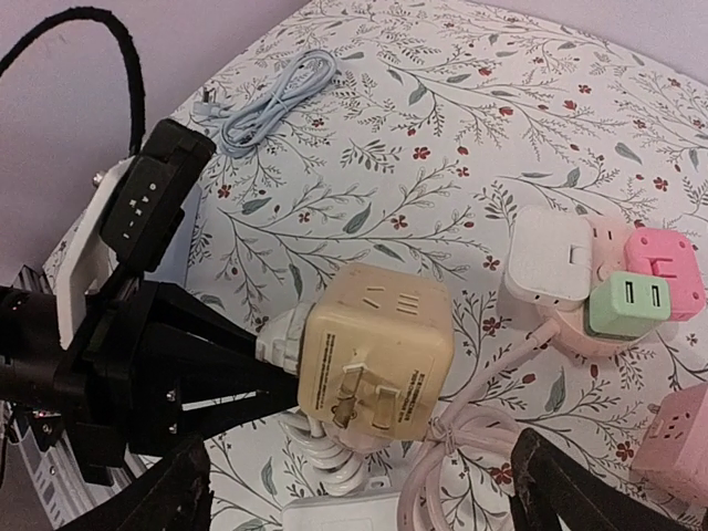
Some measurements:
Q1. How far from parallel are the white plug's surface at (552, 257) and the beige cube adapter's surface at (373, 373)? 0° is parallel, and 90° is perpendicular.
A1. 44 deg

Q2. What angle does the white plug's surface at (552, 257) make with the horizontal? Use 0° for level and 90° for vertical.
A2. 4 deg

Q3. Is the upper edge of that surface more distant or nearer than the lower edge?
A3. more distant

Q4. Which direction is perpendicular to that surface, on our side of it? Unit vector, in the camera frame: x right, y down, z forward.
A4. x=-0.18, y=-0.48, z=-0.86

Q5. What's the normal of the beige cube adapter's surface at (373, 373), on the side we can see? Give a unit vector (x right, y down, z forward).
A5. x=-0.17, y=0.26, z=-0.95

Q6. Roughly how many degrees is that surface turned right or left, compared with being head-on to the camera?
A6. left by 8 deg

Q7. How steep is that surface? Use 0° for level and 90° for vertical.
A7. 42 deg

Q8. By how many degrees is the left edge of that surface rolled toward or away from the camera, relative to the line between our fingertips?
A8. away by 10 deg

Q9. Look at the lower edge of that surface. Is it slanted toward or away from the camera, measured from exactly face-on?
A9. away

